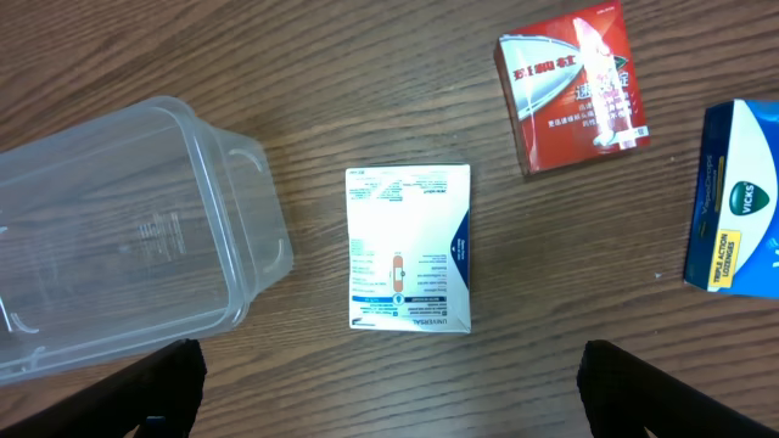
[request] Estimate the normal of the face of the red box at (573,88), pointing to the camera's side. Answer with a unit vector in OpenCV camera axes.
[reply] [-0.18, 0.08, -0.98]
